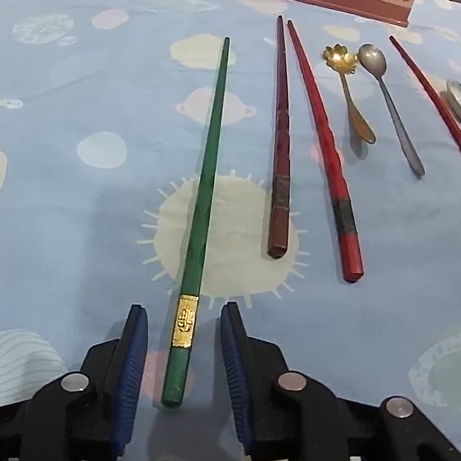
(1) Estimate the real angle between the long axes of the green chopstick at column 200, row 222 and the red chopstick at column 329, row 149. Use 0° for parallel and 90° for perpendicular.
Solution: 4 degrees.
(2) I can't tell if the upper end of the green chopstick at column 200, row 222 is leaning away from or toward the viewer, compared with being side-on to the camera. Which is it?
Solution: Away from the viewer.
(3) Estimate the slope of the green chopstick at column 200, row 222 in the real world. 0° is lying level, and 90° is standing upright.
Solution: 1 degree.
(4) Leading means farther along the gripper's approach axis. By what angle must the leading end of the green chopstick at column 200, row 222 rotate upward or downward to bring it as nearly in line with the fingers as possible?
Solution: Turn it 39 degrees downward.
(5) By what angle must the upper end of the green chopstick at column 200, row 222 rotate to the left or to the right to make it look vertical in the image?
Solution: Turn it 9 degrees to the left.
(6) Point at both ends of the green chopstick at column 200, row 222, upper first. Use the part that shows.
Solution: column 227, row 37 and column 169, row 407
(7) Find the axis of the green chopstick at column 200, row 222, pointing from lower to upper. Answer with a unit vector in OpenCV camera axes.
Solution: x=0.08, y=-0.82, z=0.57
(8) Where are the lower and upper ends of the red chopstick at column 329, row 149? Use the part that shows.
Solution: column 354, row 281 and column 288, row 20
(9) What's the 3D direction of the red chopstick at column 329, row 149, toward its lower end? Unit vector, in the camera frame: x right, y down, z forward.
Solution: x=-0.02, y=0.84, z=-0.55
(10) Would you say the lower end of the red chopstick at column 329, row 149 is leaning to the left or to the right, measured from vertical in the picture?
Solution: To the right.
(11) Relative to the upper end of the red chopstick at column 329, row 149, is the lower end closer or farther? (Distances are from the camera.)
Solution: Closer.
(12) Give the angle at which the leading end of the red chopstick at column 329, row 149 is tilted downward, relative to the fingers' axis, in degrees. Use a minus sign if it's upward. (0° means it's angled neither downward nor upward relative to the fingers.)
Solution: -40
